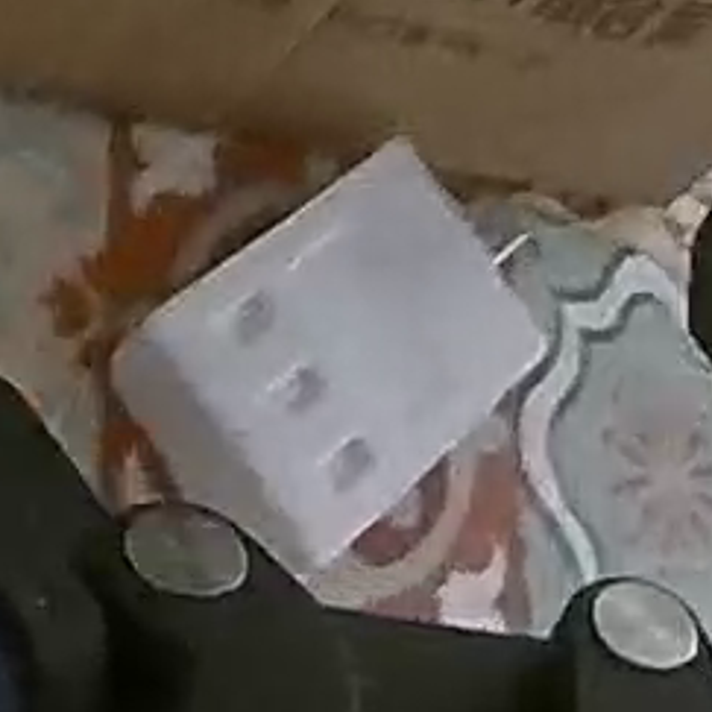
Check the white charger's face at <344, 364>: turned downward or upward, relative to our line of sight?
Up.
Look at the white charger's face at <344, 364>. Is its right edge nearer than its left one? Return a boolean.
False
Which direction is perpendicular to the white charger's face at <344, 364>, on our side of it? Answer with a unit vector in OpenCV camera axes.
[0.60, -0.45, -0.67]
